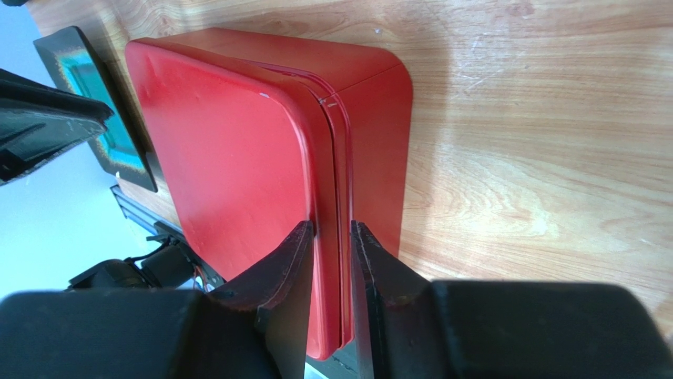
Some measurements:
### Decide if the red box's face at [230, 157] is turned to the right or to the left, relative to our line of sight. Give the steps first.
Normal (right, down, forward): [-0.68, 0.42, -0.60]
Result: To the left.

